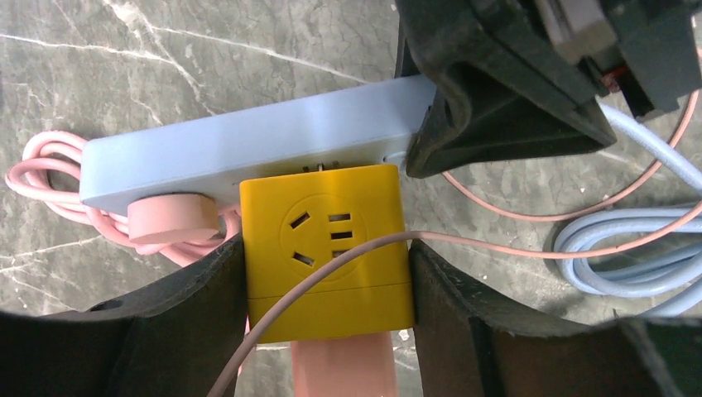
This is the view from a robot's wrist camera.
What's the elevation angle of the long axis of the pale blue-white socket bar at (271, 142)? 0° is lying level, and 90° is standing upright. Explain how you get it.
Ends: right (439, 112); left (73, 179)
Axis, left to right (right, down, forward): [0.98, -0.18, 0.03]
Up: [-0.12, 0.01, -0.99]
Result: 9 deg

